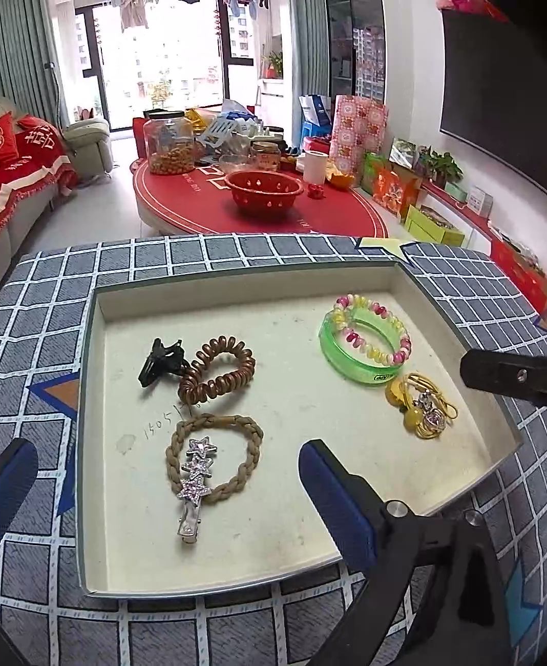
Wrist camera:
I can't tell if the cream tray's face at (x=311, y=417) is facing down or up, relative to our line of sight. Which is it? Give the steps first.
Normal (right, down, forward): (0.15, -0.70, -0.70)
Result: Up
